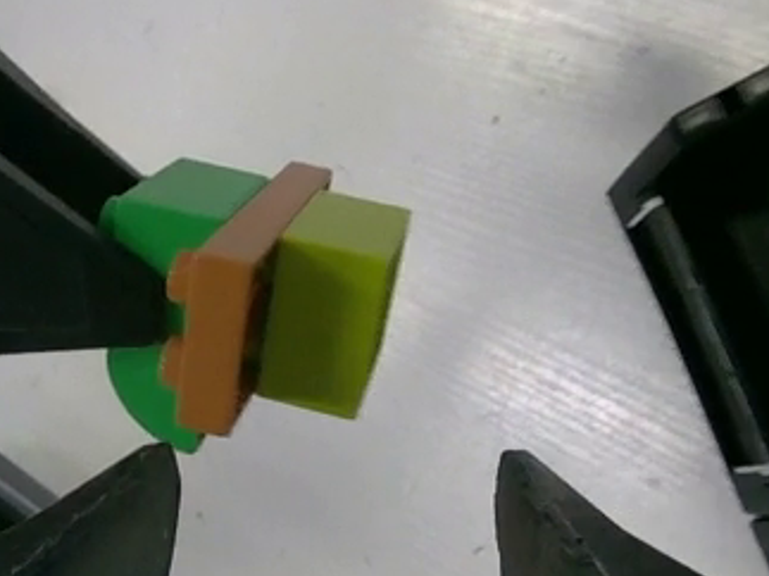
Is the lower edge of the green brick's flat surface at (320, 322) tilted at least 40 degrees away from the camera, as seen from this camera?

No

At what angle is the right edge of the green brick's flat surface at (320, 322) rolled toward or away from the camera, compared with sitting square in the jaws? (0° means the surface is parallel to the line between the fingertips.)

Toward by 5 degrees

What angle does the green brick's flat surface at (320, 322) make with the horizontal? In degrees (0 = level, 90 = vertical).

33 degrees

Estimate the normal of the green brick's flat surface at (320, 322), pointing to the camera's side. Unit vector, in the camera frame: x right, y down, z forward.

[-0.08, 0.33, -0.94]

